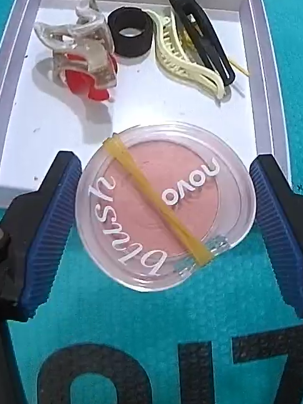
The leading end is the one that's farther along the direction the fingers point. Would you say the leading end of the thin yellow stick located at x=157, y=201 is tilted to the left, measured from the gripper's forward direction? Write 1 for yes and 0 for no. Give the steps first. Ends: upper x=109, y=137; lower x=207, y=263
Axis, lower to upper (right, down, forward): [-0.60, -0.80, 0.09]
Fingers: [0.01, -0.59, 0.80]
Result: 1
